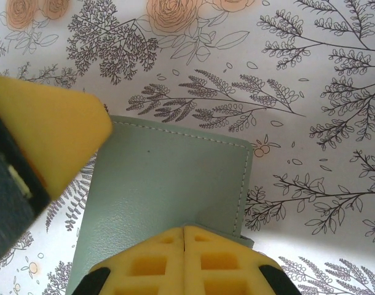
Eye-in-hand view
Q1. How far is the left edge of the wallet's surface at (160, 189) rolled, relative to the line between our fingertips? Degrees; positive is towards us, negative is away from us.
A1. -3

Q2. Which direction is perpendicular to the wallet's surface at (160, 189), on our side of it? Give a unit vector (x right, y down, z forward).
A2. (-0.02, -0.05, -1.00)

